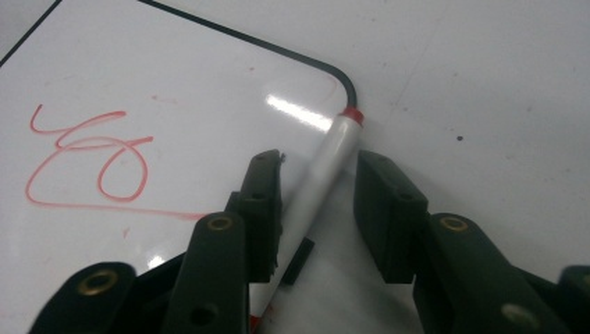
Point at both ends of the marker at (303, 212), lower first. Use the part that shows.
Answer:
(247, 327) and (354, 108)
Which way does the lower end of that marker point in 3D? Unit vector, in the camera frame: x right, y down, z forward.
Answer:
(-0.44, 0.88, -0.15)
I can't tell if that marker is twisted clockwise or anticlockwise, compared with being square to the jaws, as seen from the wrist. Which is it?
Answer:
Clockwise
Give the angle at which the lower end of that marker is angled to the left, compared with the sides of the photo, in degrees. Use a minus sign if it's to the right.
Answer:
26
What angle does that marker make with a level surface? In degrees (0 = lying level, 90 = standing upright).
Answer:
4 degrees
